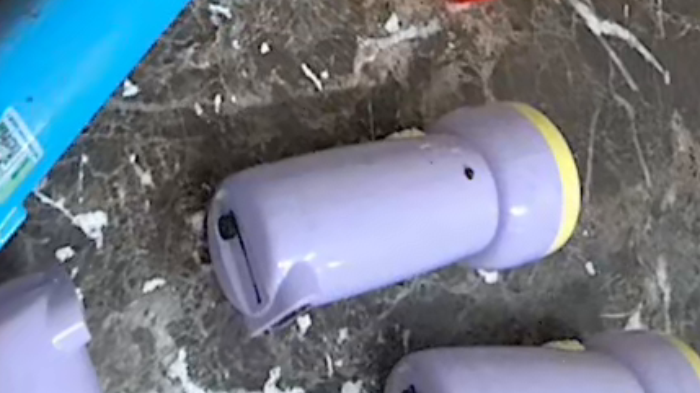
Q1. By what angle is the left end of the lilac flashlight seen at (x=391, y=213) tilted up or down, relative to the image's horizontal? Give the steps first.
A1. Ends: left (x=211, y=264); right (x=575, y=161)
Result: 16 deg down

